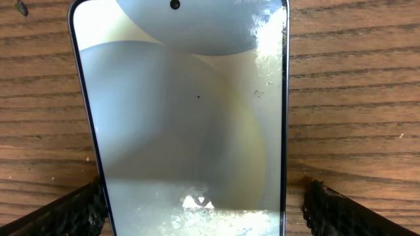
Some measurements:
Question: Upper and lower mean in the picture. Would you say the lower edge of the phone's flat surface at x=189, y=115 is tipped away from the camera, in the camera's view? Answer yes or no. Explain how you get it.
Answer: Normal (right, down, forward): (-0.01, 0.25, -0.97)
Result: Yes.

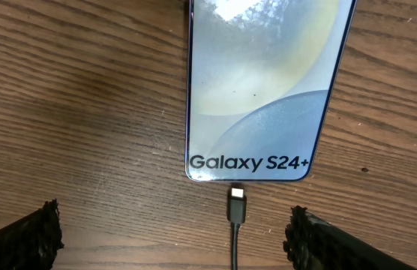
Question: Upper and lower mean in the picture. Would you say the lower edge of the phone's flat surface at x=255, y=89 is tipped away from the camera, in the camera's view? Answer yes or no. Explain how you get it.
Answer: Normal (right, down, forward): (0.11, 0.39, -0.92)
Result: Yes.

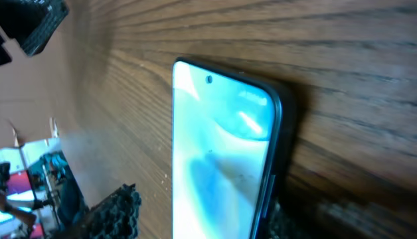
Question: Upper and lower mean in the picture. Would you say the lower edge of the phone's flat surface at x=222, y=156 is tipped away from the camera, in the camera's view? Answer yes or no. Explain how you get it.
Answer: Normal (right, down, forward): (-0.76, 0.19, -0.62)
Result: Yes.

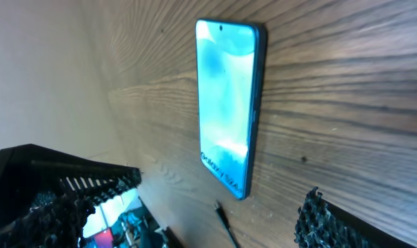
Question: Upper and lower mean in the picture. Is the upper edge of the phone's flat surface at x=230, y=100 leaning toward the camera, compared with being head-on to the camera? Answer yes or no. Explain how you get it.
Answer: Normal (right, down, forward): (-0.83, 0.28, -0.49)
Result: Yes.

